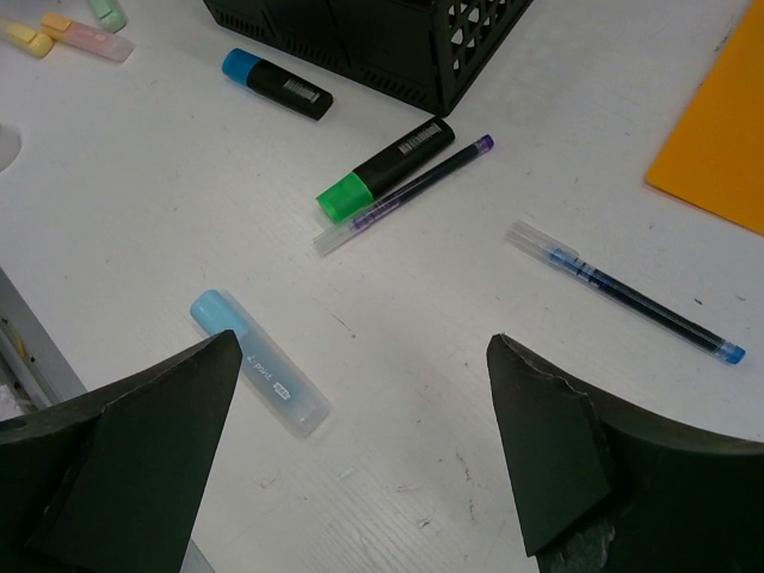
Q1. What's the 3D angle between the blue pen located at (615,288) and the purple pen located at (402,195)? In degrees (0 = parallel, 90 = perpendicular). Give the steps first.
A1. Ends: left (511,228); right (740,360)
Axis, right to left (right, down, forward): [-0.74, -0.53, 0.41]
Other ends: right (492,139); left (316,249)
Other axis, left to right: [0.85, -0.53, -0.03]
Result: 69°

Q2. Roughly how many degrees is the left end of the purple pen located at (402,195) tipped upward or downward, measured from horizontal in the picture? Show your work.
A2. Ends: left (316,249); right (492,139)
Result: 32° downward

